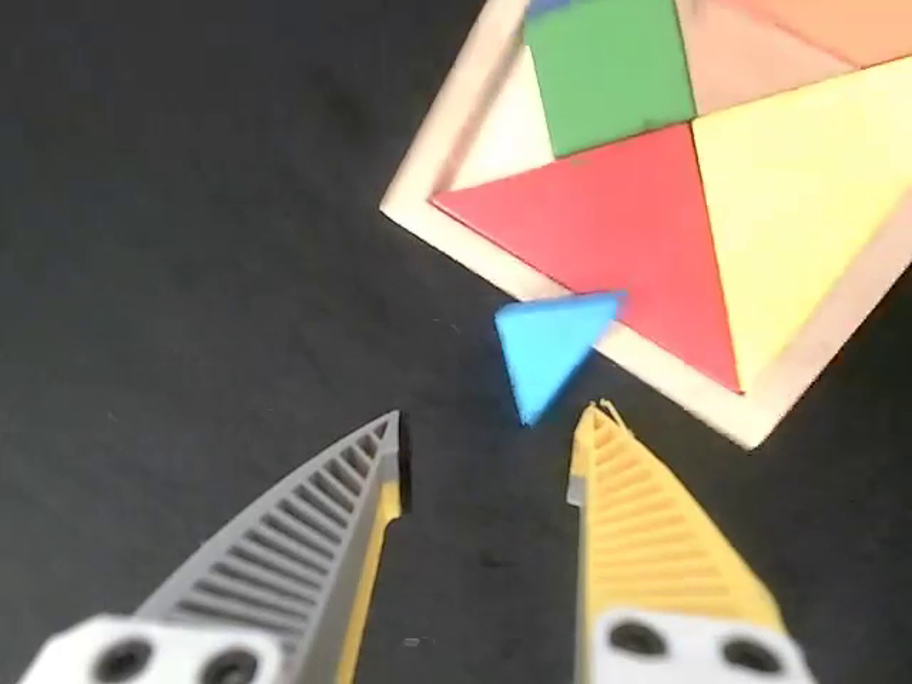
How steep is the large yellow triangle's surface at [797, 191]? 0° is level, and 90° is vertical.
2 degrees
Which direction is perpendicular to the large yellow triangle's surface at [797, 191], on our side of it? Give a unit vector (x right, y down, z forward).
x=-0.28, y=0.17, z=-0.95
